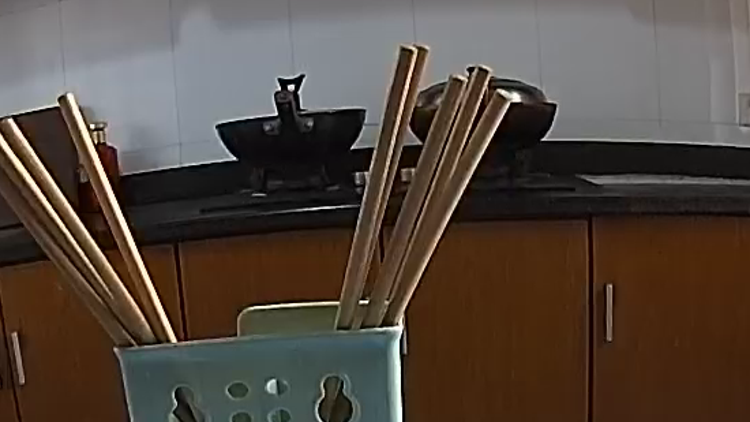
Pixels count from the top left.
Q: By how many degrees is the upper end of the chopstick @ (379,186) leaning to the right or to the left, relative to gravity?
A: Right by 16 degrees
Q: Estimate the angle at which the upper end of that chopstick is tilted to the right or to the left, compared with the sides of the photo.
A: Right by 14 degrees
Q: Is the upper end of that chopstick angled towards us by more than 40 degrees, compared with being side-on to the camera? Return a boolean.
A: False
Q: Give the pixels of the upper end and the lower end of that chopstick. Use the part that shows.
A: (414,44) and (344,329)
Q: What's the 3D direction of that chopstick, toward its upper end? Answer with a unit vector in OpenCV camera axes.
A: (0.22, -0.91, -0.37)
